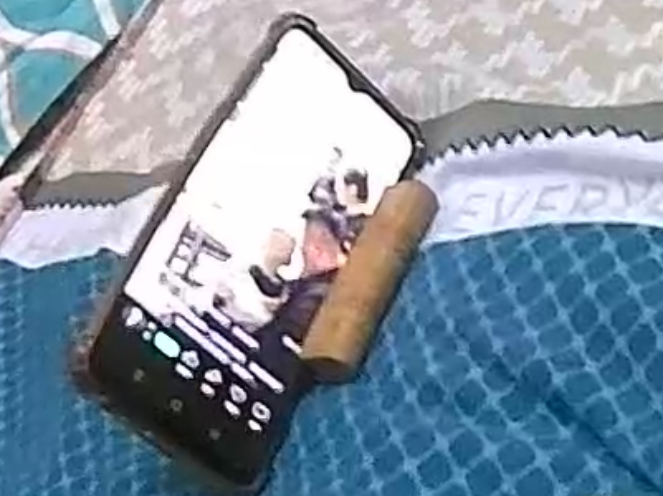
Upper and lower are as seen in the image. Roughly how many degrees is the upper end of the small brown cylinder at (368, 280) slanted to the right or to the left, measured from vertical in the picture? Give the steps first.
Ends: upper (423, 183); lower (316, 378)
Result: right by 29°
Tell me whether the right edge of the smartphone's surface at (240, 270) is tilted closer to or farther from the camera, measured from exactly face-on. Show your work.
Normal (right, down, forward): [0.51, -0.26, -0.82]
Result: farther
